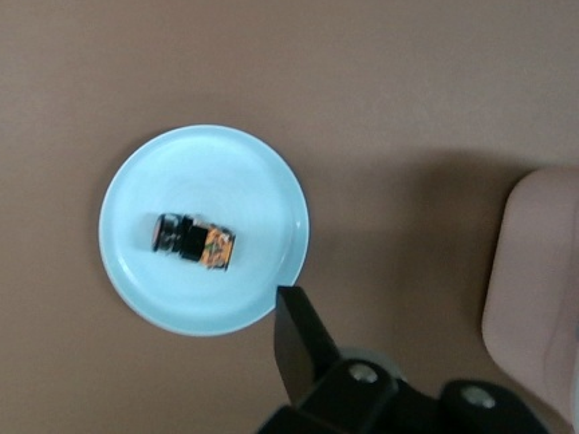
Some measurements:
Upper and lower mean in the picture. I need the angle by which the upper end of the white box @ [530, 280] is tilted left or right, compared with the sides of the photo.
5° right
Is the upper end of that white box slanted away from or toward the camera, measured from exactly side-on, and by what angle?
3° away
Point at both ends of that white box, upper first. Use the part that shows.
[540, 163] and [519, 407]
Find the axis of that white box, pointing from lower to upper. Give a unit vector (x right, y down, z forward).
(0.20, -0.98, 0.06)
